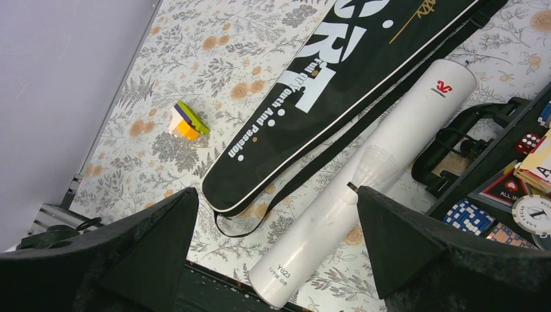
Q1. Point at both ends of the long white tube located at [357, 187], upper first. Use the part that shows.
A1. [462, 66] and [261, 297]

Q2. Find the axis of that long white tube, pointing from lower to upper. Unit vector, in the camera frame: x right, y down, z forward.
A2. (0.66, -0.75, -0.01)

